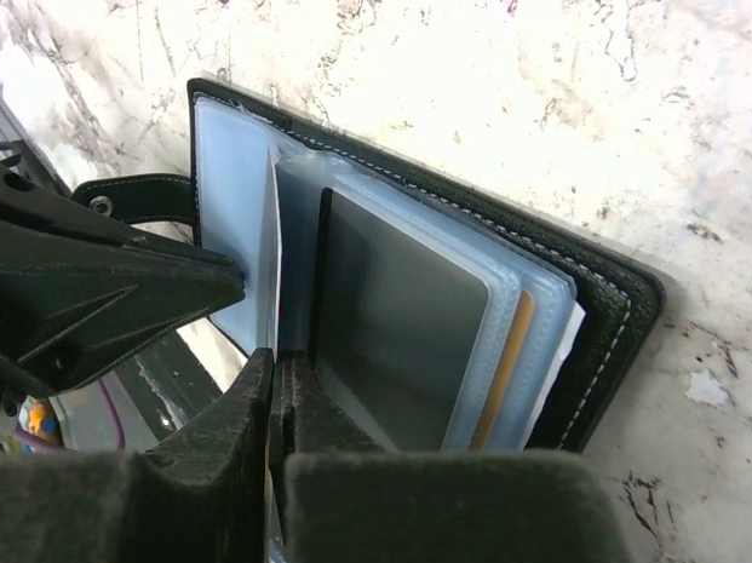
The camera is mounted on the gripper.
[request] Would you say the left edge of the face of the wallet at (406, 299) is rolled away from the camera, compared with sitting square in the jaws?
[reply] yes
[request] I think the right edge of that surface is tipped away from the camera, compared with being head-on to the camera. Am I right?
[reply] no
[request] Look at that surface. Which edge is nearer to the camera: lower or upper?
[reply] upper
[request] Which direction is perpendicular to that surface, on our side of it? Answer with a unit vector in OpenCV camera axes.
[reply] (-0.72, 0.27, -0.63)
